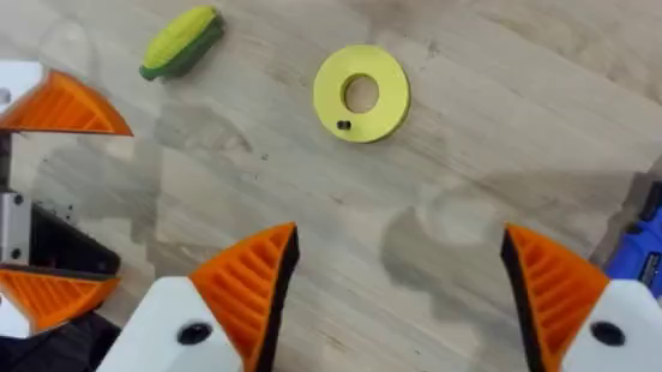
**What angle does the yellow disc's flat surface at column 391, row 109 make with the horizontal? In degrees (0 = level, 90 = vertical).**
1 degree.

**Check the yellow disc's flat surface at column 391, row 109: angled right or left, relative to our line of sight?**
Left.

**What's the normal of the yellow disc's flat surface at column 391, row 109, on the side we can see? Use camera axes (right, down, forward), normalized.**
x=-0.29, y=0.01, z=-0.96

